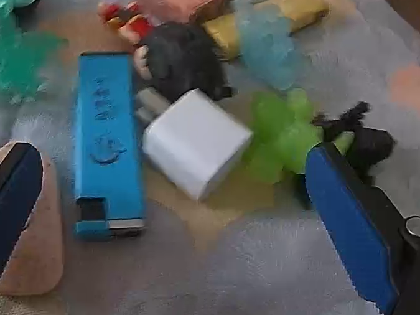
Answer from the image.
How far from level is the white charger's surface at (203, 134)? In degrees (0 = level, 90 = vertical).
3 degrees

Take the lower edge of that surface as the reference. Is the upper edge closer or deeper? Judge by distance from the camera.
deeper

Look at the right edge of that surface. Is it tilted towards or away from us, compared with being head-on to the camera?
away

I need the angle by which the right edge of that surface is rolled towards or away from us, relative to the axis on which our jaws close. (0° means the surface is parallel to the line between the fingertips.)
3 degrees away

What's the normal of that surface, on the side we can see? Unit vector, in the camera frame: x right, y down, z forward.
x=0.14, y=-0.43, z=-0.89

